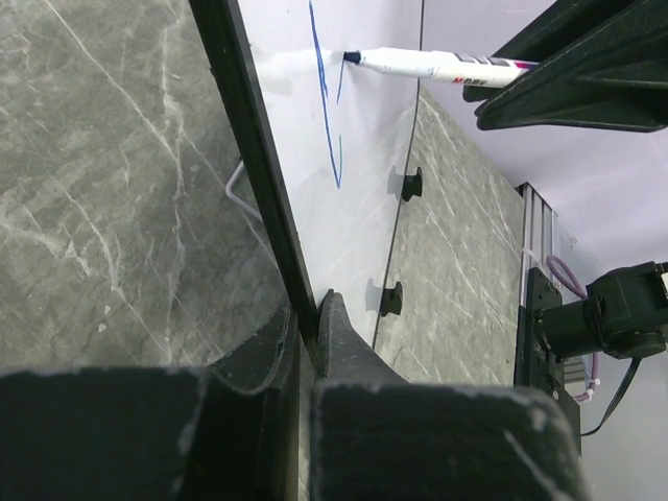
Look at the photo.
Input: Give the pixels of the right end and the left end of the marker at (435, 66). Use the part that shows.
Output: (533, 77) and (343, 56)
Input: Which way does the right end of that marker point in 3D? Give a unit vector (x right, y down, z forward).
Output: (0.94, -0.06, 0.35)
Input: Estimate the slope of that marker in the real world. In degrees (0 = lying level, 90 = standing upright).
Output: 20°
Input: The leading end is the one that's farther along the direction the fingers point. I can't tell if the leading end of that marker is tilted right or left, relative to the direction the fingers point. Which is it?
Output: Right
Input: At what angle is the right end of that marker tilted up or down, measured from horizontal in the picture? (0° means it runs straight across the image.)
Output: Down by 7°
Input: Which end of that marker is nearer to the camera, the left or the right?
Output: Left
